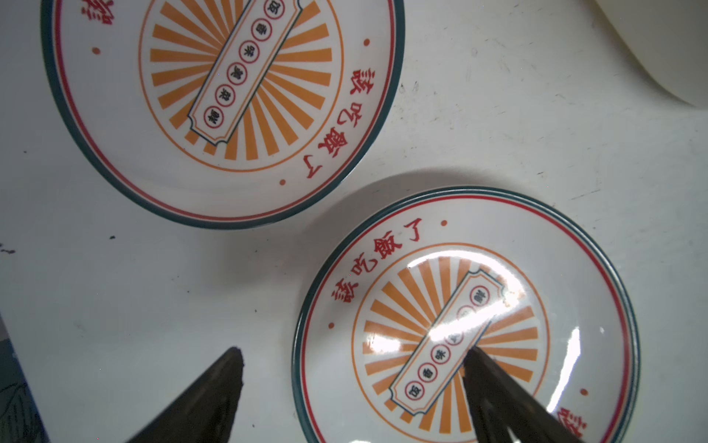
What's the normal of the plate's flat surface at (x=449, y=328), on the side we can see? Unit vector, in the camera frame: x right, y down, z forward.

[0.00, 0.10, -0.99]

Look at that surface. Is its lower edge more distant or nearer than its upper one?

More distant

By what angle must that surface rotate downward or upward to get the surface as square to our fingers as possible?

Turn it down by 22 degrees

